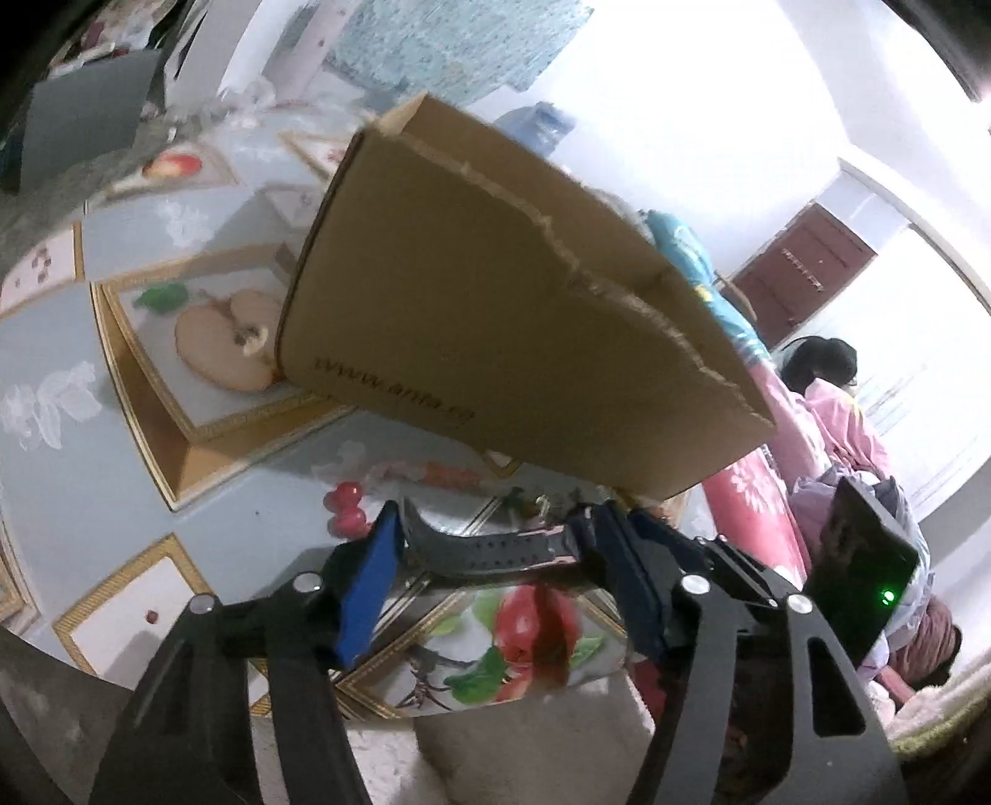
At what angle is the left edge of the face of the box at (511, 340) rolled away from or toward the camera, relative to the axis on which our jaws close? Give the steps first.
Normal (right, down, forward): (0.05, 0.78, -0.62)
Line between the fingertips: (1.00, 0.01, 0.01)
Result: 3° toward the camera
